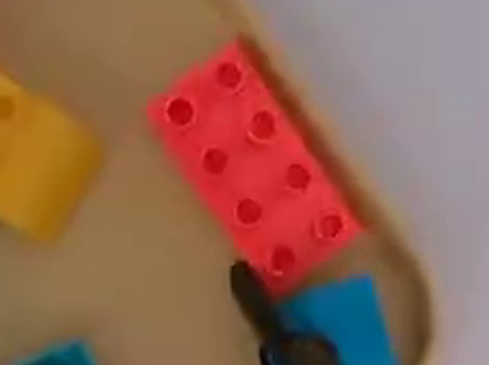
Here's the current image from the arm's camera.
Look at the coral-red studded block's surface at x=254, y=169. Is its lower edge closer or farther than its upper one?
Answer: closer
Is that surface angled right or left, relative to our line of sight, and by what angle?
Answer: right by 4°
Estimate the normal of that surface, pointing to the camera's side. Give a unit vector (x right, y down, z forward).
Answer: (0.05, -0.18, -0.98)
